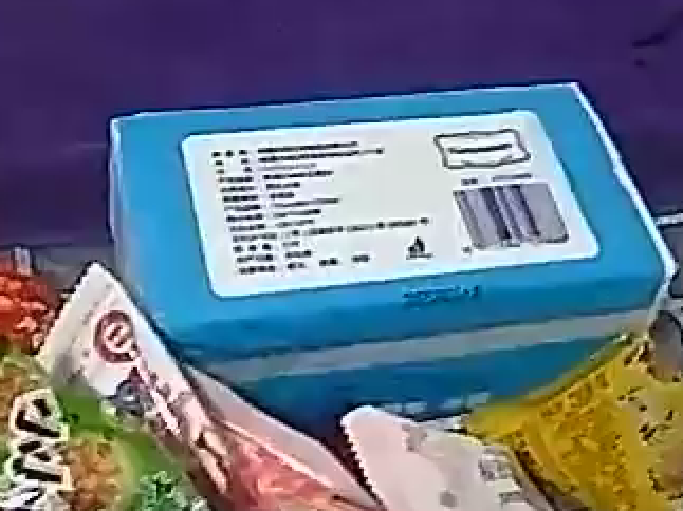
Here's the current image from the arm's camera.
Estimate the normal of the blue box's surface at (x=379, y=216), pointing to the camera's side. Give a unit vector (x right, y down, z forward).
(0.12, -0.66, -0.74)

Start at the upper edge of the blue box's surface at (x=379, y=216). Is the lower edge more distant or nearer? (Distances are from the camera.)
nearer

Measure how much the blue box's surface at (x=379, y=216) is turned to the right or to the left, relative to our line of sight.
right by 11 degrees

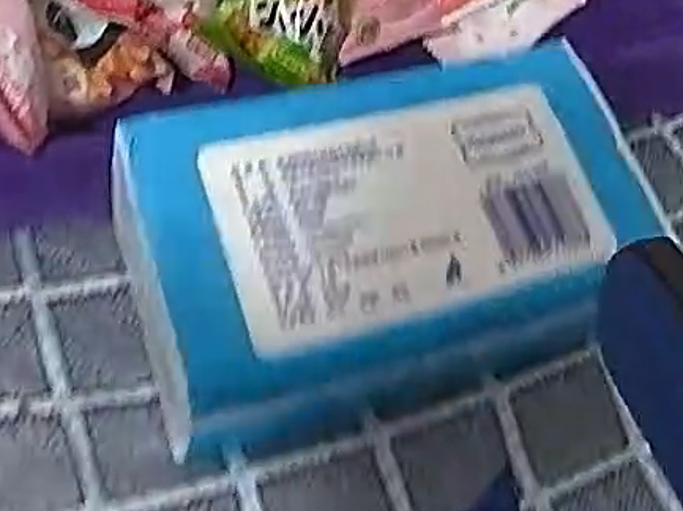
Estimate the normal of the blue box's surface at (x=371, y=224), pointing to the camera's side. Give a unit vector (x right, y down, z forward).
(0.21, -0.42, -0.88)

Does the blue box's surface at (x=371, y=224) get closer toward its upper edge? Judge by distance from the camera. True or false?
false

